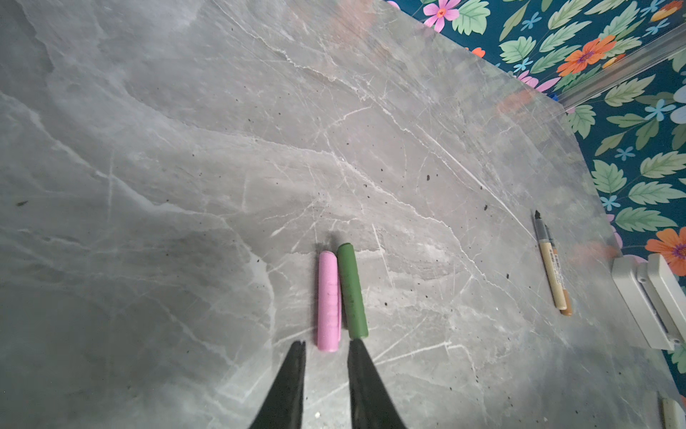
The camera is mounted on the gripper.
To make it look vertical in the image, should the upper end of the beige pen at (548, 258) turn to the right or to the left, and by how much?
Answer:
Turn it 16 deg right
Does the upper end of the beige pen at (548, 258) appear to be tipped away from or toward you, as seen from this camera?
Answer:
Away
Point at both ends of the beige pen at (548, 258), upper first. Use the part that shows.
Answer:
(535, 210) and (562, 309)
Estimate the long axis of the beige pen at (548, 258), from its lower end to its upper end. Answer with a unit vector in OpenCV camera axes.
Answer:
x=0.00, y=-0.93, z=0.36
